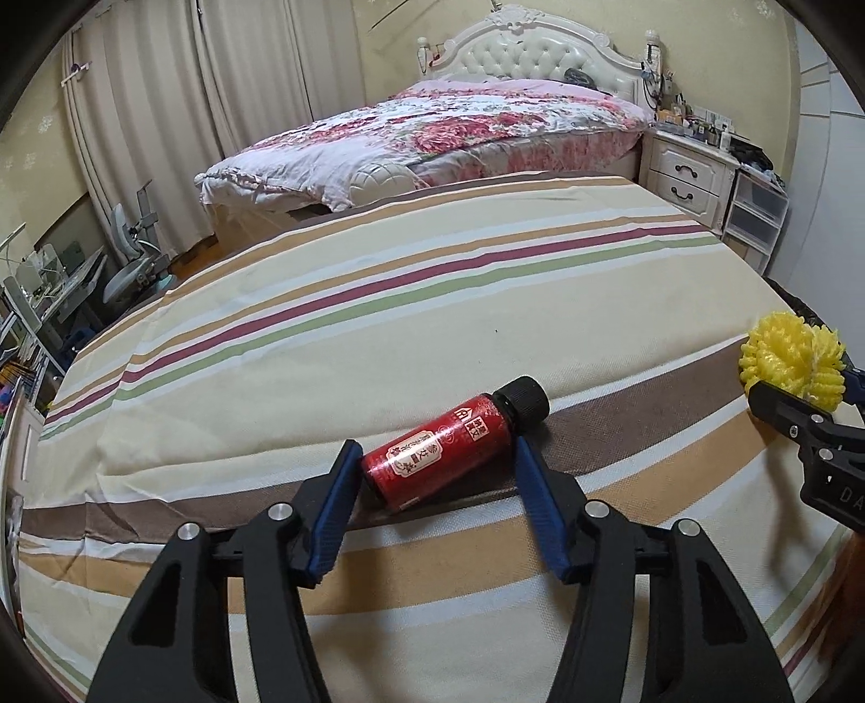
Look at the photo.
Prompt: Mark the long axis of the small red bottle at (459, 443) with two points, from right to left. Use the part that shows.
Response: (543, 390) and (372, 491)

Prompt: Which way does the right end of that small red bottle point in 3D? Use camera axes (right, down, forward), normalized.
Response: (0.86, -0.43, 0.28)

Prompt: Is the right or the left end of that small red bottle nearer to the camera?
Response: left

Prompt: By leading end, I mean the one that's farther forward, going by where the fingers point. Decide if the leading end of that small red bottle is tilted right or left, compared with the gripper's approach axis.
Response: right

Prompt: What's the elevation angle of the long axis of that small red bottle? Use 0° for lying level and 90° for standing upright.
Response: 2°

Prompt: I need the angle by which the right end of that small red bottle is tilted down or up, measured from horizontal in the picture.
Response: 31° up

